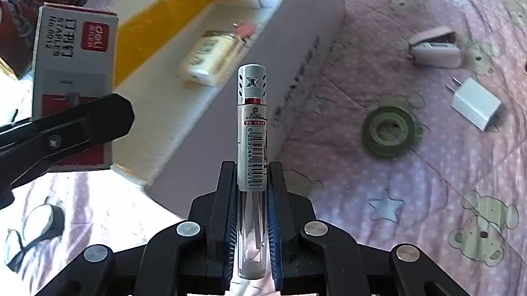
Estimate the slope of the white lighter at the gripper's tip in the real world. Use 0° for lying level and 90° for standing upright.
28 degrees.

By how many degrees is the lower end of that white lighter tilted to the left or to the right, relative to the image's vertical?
0 degrees.

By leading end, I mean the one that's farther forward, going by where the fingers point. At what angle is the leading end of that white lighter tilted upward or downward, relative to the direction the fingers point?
Upward by 64 degrees.

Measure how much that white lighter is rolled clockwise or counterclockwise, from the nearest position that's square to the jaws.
Counterclockwise by 1 degree.

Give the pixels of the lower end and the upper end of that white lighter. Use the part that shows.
(252, 279) and (251, 64)

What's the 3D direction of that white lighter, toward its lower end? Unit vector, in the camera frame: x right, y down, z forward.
[0.01, 1.00, -0.01]

